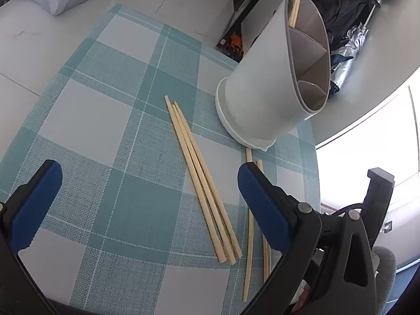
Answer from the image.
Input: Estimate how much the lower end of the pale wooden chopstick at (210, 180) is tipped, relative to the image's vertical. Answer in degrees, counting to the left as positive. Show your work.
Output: Ends: lower (241, 257); upper (175, 102)
Result: -23
